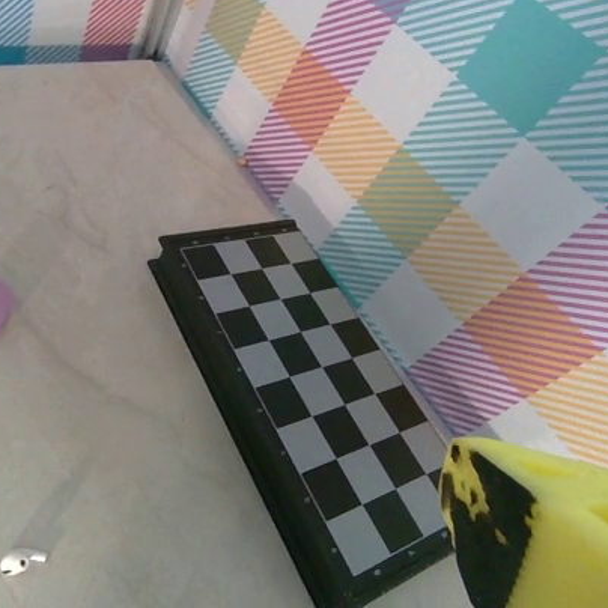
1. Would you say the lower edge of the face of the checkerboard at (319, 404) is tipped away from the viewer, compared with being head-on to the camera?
No
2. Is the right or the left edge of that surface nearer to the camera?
Left
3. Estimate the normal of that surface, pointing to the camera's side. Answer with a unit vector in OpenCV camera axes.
(0.46, -0.57, -0.68)
